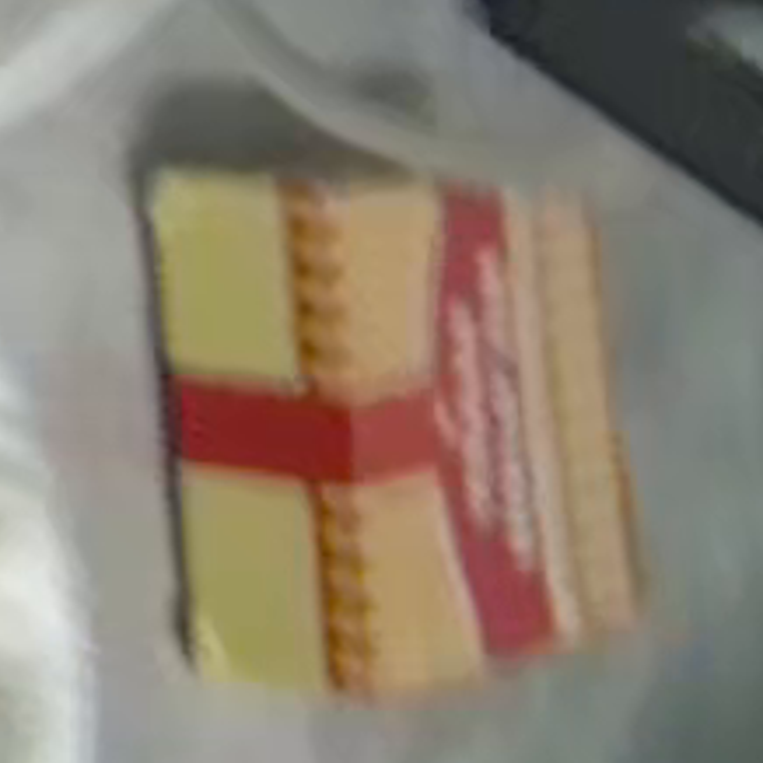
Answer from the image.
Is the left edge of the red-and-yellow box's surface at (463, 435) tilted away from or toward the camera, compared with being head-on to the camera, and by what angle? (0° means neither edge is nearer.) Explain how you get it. Normal (right, down, forward): (0.95, 0.05, -0.31)
Result: 73 degrees toward the camera
